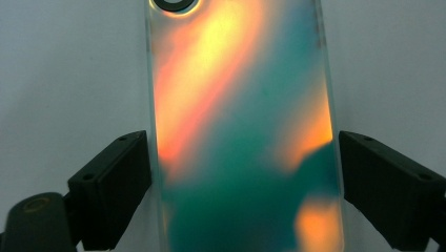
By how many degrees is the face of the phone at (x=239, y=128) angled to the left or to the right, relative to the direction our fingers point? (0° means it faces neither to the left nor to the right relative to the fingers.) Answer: 2° to the right.
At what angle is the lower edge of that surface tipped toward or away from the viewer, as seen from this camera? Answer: 3° toward the viewer.
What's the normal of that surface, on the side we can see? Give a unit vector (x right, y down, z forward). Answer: (0.03, -0.07, -1.00)
